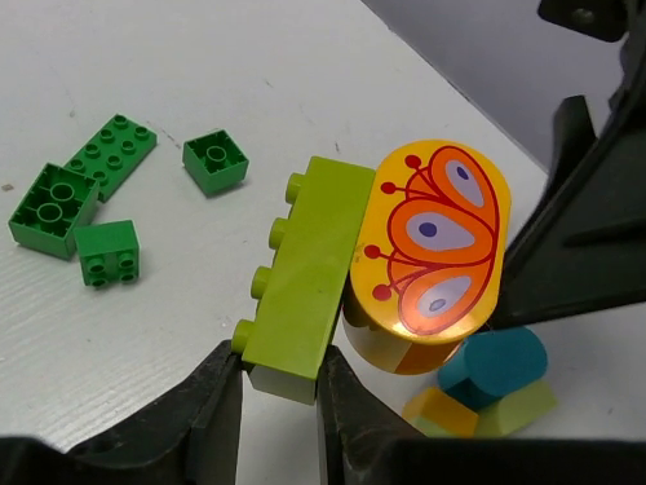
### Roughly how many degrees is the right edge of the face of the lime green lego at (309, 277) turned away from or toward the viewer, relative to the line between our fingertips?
toward the viewer by 3 deg

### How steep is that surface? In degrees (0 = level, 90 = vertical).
21 deg

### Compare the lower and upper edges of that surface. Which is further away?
the upper edge

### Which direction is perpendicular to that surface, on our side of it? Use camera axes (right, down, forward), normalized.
[-0.02, -0.44, -0.90]

